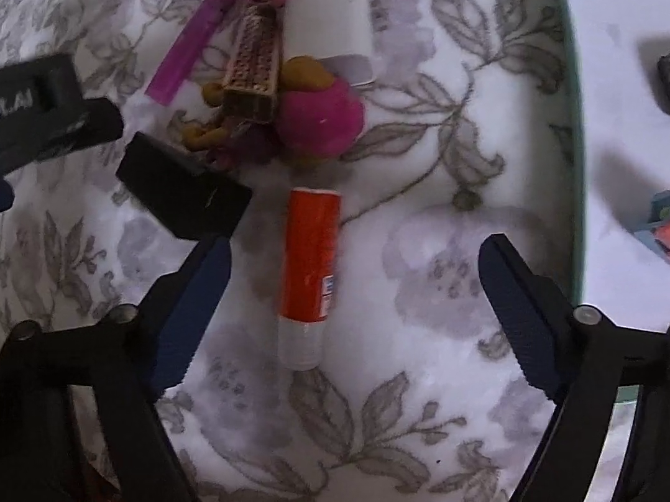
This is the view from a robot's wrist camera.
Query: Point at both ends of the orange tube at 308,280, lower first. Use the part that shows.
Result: 296,370 and 321,189
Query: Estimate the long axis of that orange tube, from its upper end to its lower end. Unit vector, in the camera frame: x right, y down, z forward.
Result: [-0.14, 0.97, 0.18]
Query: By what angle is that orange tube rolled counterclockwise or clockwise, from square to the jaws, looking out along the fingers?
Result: 9° clockwise
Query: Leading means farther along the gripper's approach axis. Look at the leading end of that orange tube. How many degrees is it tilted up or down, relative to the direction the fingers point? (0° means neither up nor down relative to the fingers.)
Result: 68° up
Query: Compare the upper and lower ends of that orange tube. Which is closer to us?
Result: upper
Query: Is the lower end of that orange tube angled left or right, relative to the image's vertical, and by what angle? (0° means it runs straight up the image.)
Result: 8° left
